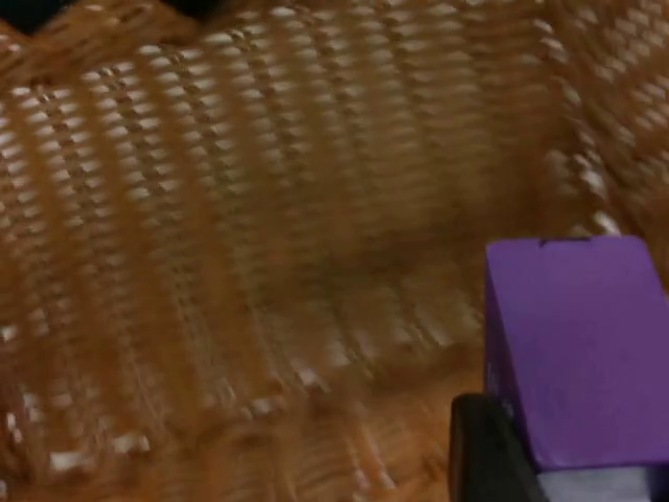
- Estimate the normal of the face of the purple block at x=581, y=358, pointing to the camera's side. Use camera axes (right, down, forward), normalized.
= x=-0.06, y=-0.67, z=-0.74
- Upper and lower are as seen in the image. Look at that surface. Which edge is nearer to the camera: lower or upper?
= the lower edge
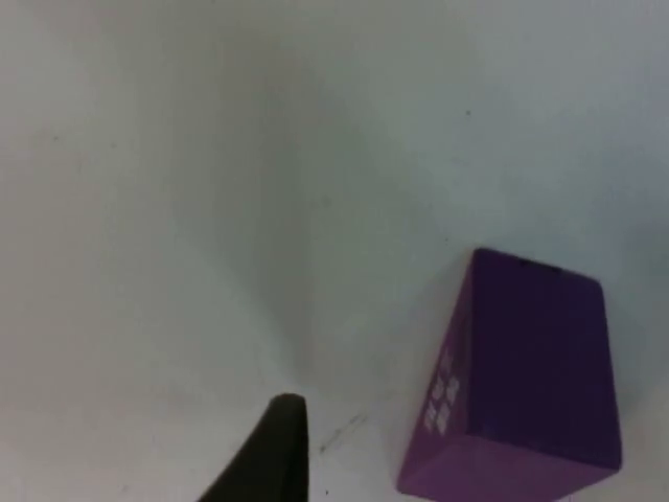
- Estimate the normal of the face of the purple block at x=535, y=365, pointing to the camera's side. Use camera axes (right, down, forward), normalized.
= x=0.15, y=-0.58, z=-0.80
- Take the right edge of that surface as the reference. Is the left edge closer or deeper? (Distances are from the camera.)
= closer
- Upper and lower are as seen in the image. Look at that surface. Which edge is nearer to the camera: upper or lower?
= the lower edge
